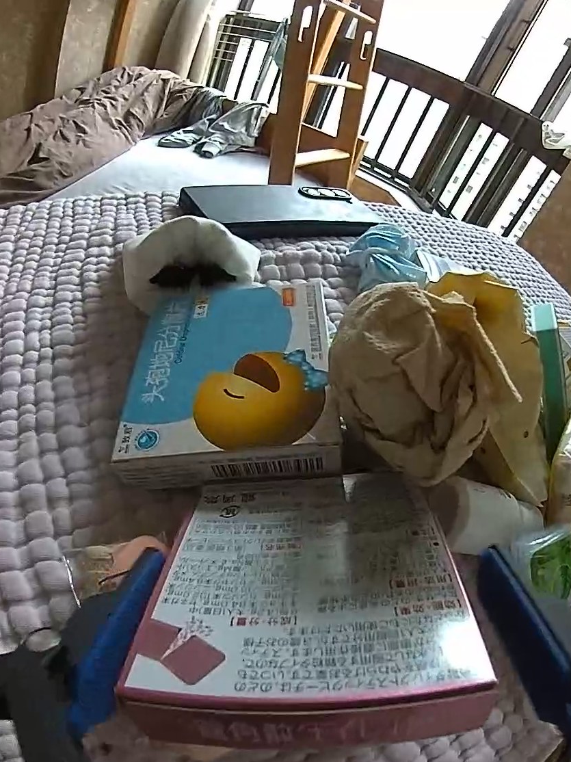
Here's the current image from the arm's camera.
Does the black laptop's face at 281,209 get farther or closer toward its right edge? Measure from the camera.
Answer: Farther
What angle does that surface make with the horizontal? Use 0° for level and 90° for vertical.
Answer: 1 degree
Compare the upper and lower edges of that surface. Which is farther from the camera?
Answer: Upper
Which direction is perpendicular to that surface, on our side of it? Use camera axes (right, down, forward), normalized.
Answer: [0.23, -0.66, -0.72]
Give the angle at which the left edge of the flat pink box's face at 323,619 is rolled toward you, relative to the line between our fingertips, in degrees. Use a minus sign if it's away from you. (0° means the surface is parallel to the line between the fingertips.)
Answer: -3
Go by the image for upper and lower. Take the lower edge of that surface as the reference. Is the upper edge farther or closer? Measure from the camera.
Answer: Farther
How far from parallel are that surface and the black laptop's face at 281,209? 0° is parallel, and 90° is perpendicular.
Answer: 36 degrees
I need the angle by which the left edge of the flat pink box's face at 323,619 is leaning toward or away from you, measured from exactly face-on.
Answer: Away by 3 degrees
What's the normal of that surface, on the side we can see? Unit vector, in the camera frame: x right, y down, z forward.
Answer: [-0.07, -0.96, -0.27]
